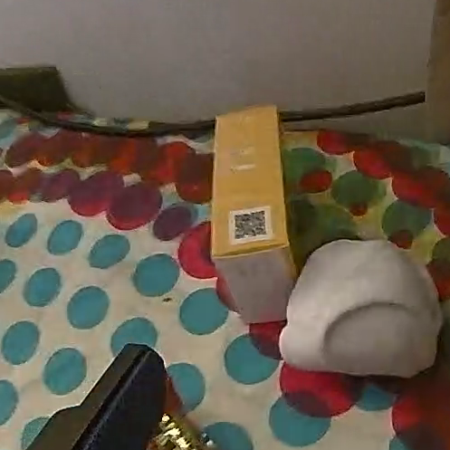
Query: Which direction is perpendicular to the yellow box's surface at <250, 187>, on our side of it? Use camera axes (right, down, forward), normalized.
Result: [-0.25, -0.63, -0.73]
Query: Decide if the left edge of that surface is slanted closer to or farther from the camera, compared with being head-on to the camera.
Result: Farther from the camera.
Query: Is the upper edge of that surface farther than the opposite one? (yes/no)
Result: Yes.
